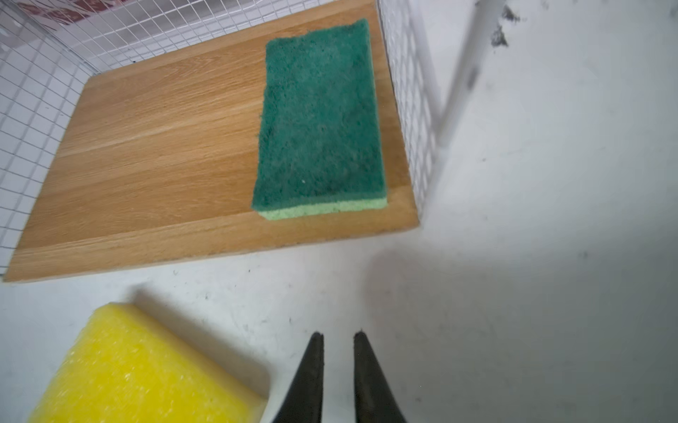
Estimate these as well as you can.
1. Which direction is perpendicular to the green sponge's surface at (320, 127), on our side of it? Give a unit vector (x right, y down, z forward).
[-0.21, -0.33, -0.92]
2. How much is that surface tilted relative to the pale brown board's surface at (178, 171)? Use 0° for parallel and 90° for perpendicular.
1°
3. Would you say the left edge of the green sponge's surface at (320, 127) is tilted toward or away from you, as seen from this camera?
away
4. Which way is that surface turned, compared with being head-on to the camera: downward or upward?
up
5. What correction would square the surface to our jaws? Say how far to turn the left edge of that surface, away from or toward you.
turn it toward me by 13°
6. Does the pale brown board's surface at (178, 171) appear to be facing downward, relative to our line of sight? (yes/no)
no
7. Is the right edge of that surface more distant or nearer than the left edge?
nearer
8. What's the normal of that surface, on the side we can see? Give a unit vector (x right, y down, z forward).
[-0.20, -0.34, -0.92]
